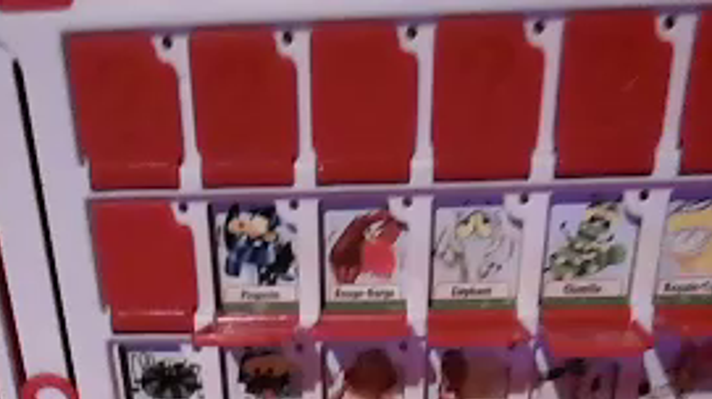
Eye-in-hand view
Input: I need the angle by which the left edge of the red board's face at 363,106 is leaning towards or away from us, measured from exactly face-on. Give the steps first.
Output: Normal (right, down, forward): (-0.04, 0.18, -0.98)
Result: 2 degrees away from us
